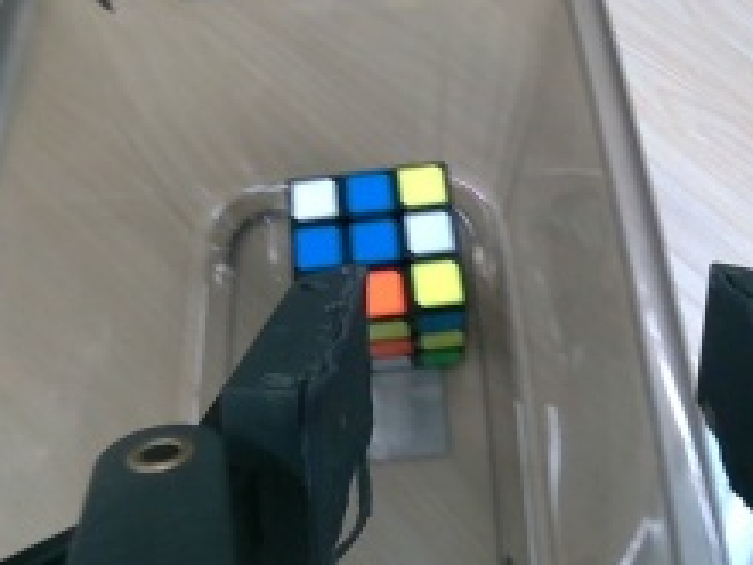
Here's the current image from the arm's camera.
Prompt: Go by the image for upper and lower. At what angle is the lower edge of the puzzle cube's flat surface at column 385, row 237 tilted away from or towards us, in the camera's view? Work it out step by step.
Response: Normal (right, down, forward): x=-0.11, y=-0.40, z=-0.91
Result: 27° towards us

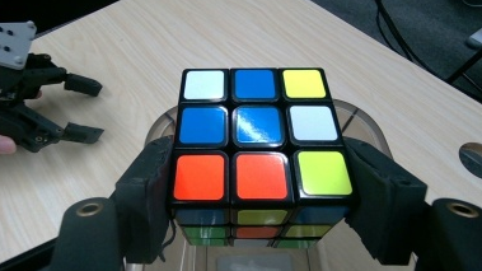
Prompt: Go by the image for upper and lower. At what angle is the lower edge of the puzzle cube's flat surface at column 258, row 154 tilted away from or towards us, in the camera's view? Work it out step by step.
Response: Normal (right, down, forward): x=0.02, y=-0.54, z=-0.84
Result: 29° towards us

